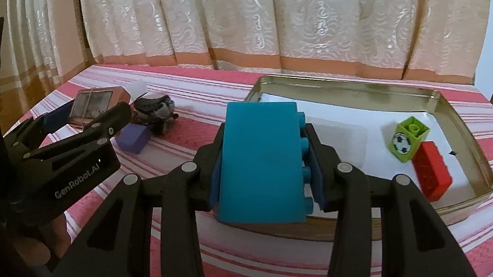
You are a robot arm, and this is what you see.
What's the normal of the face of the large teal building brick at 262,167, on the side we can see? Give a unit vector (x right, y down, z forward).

x=-0.08, y=-0.39, z=-0.92

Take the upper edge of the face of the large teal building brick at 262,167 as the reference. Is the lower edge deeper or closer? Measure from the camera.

Closer.

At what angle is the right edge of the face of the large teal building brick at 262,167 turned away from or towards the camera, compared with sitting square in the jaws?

0 degrees.

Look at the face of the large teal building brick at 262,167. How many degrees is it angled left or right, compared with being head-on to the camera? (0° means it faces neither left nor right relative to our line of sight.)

1 degree left.

